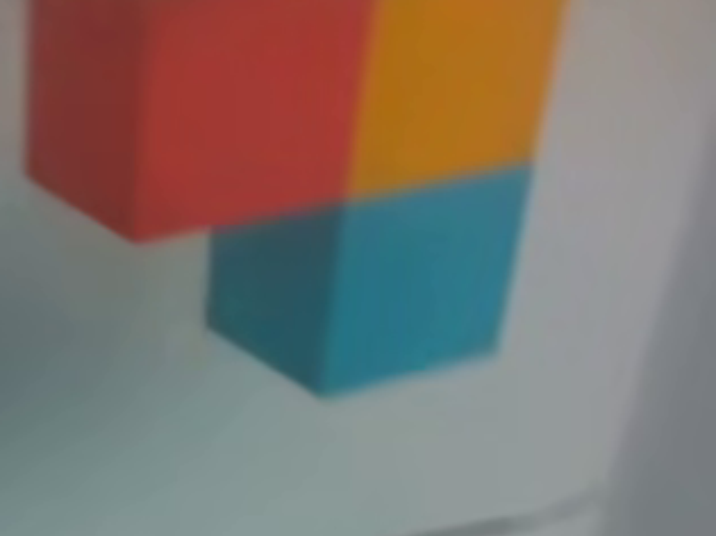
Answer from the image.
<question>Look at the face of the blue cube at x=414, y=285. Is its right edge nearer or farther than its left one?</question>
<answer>farther</answer>
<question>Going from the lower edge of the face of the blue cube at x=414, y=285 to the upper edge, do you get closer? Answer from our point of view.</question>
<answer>yes</answer>
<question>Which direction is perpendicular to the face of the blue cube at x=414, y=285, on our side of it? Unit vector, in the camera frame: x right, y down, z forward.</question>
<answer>[0.56, 0.38, -0.73]</answer>
